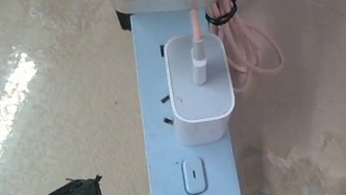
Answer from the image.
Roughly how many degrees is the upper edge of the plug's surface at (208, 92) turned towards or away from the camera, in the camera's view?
Away by 19 degrees.
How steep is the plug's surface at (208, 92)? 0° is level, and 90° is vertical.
2 degrees.
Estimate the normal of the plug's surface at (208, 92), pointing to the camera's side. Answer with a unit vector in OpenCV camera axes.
x=-0.05, y=-0.31, z=-0.95
